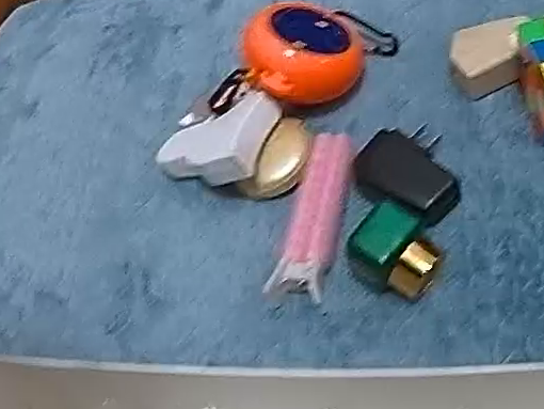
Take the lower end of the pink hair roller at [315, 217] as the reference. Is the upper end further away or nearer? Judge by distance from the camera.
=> Further away.
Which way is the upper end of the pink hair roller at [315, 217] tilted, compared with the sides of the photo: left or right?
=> Right.
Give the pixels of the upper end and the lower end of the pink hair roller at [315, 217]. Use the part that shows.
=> [339, 133] and [293, 302]
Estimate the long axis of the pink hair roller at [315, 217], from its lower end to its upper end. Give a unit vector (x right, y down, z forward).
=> x=0.27, y=-0.86, z=0.44
